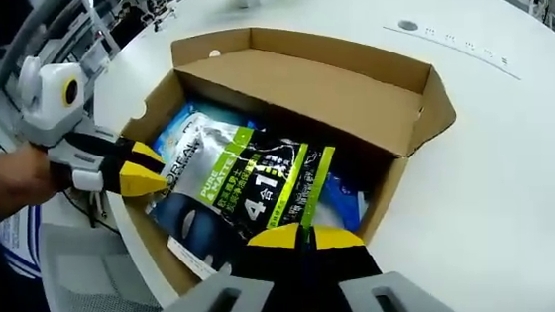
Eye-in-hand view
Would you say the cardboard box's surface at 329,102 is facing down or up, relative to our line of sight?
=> Up.
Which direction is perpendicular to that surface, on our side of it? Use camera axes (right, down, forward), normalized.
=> [0.01, -0.78, -0.63]
